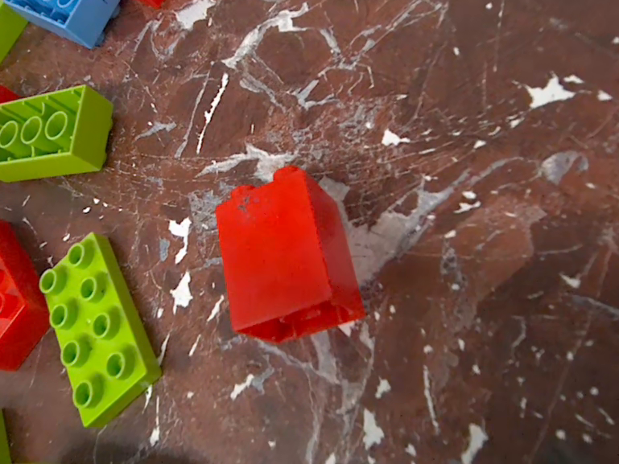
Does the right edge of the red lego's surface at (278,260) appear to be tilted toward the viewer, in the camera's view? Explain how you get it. Normal (right, down, forward): [-0.36, -0.25, -0.90]
Result: yep
